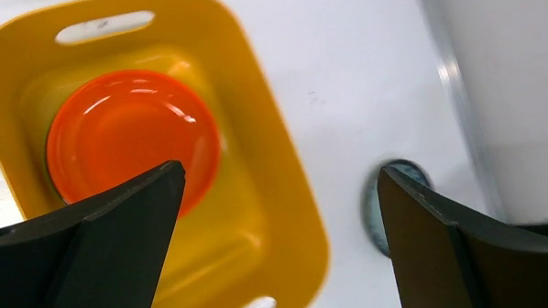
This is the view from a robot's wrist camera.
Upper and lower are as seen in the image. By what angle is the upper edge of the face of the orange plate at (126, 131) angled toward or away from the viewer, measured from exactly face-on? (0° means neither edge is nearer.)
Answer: Away by 3°
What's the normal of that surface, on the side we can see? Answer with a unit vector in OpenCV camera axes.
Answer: x=0.40, y=0.01, z=-0.92
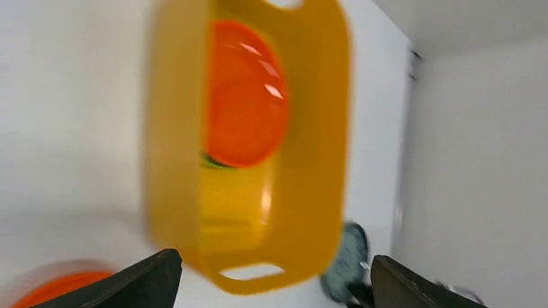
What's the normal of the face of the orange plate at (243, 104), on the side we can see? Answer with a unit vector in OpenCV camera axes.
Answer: x=0.60, y=-0.06, z=-0.80
